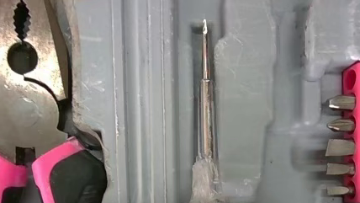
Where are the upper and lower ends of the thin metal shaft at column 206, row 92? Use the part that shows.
column 206, row 19 and column 206, row 157
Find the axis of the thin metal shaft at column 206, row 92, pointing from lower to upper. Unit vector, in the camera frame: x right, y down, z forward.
(0.00, -0.95, 0.30)
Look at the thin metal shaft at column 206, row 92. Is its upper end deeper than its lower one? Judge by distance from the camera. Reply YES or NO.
YES
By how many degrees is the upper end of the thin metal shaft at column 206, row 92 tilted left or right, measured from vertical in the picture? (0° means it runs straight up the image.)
0 degrees
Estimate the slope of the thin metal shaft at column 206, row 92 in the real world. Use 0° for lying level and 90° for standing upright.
3 degrees
